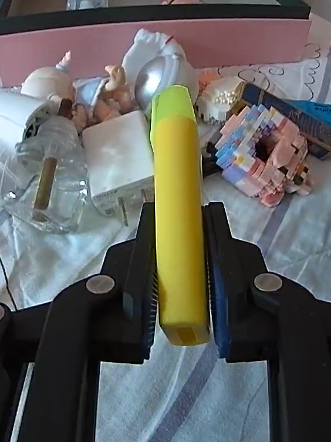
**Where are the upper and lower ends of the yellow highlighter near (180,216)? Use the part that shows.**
(175,85) and (185,345)

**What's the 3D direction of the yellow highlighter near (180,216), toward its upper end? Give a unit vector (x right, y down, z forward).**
x=0.00, y=-0.83, z=0.55

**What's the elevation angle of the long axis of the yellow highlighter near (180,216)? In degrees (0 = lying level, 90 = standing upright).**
2°.

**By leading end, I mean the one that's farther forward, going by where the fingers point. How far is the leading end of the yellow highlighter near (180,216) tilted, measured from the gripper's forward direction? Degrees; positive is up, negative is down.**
25

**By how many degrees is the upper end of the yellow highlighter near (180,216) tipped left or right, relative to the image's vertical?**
Left by 2°.

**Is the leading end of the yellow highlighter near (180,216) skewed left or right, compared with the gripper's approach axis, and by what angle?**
Left by 1°.

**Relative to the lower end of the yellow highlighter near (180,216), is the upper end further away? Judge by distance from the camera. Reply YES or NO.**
YES

